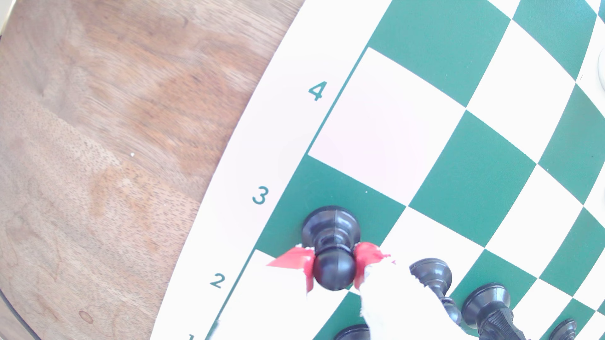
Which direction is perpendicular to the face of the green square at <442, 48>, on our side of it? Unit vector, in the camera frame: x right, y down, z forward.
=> [-0.01, 0.30, -0.95]
